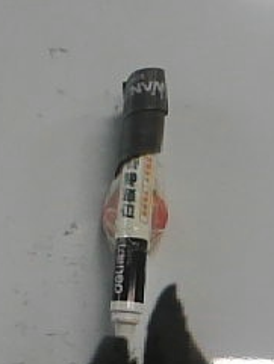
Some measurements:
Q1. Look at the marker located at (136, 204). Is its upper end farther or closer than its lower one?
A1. Farther

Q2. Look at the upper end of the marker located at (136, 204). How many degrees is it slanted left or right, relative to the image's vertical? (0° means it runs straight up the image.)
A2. Right by 6°

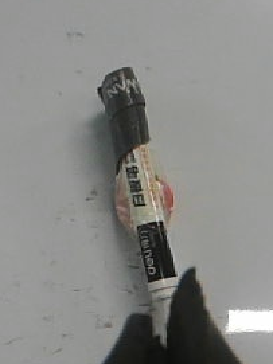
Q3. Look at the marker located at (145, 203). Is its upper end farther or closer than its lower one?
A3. Farther

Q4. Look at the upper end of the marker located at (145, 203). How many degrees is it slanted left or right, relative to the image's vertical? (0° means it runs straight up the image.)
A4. Left by 12°

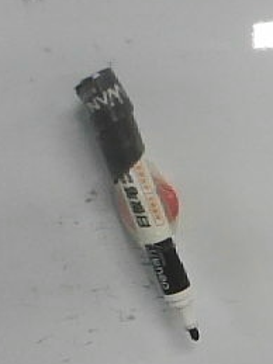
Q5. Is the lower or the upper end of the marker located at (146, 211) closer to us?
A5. Upper

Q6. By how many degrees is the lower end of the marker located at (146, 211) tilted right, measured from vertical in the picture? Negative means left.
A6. 21

